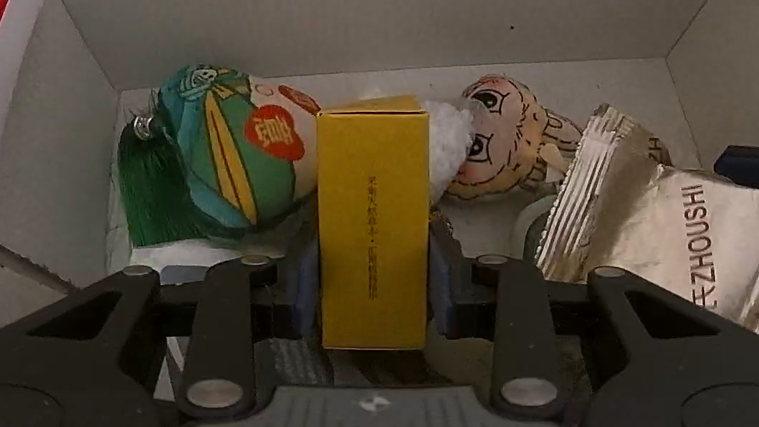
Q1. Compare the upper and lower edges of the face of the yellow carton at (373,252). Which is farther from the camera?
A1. Lower

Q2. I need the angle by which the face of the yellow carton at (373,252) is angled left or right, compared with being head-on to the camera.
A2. Left by 5°

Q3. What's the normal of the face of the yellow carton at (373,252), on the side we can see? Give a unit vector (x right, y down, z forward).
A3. x=-0.07, y=0.09, z=-0.99

